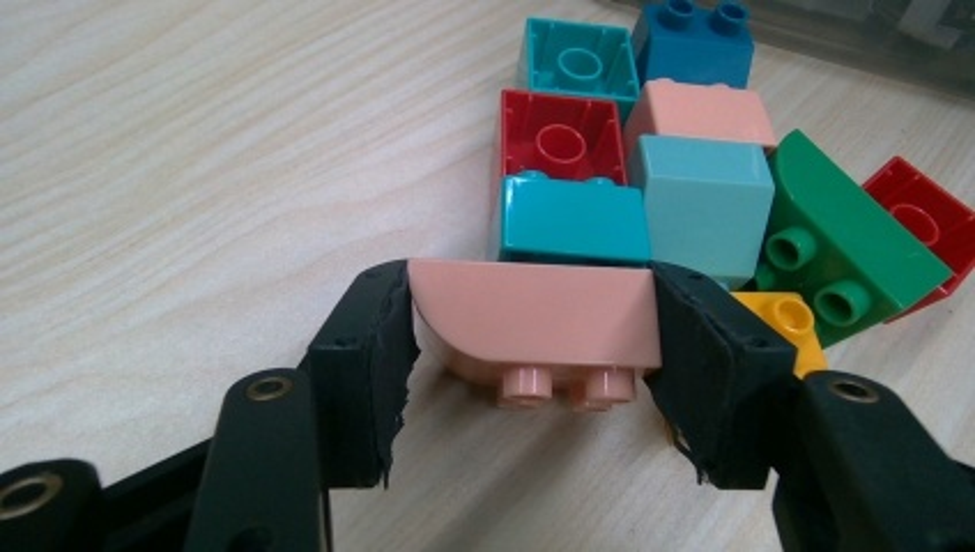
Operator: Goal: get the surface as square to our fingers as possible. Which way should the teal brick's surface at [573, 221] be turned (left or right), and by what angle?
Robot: Turn it 7° left
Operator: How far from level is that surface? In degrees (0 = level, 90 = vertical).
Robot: 2°
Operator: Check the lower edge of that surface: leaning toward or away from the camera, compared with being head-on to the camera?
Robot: Toward
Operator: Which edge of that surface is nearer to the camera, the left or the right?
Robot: Left
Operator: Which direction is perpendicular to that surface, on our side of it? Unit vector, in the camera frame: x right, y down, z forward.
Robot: (0.10, -0.42, -0.90)
